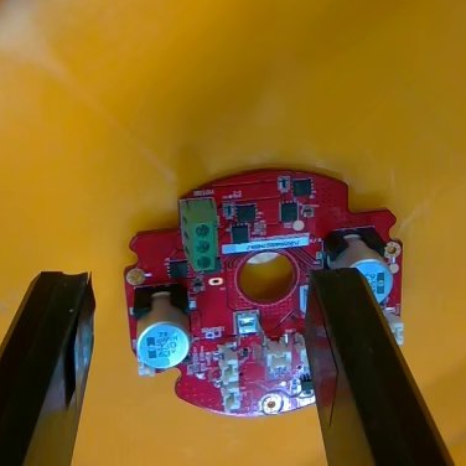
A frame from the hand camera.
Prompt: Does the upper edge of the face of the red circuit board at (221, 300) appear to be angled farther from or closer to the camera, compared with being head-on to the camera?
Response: Closer.

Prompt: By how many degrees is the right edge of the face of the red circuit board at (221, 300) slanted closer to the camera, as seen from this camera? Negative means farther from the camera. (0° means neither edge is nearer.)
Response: -7

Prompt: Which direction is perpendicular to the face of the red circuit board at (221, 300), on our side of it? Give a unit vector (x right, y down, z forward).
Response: [0.12, 0.48, -0.87]

